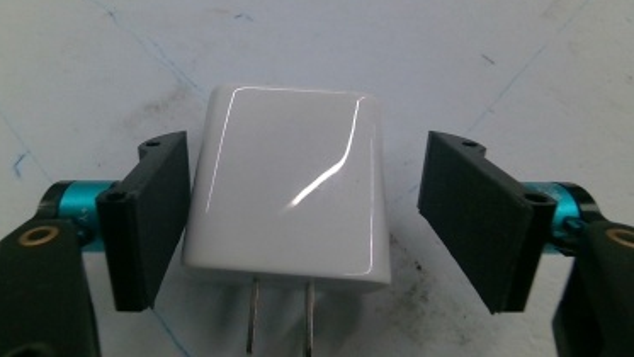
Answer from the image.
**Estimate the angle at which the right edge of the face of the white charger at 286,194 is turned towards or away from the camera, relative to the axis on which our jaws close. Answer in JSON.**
{"direction": "towards", "degrees": 1}

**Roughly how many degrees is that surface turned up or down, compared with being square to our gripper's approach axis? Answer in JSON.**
{"direction": "up", "degrees": 40}

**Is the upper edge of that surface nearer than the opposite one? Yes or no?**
No

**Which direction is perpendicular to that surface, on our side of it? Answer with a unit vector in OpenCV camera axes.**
(0.09, -0.32, -0.94)

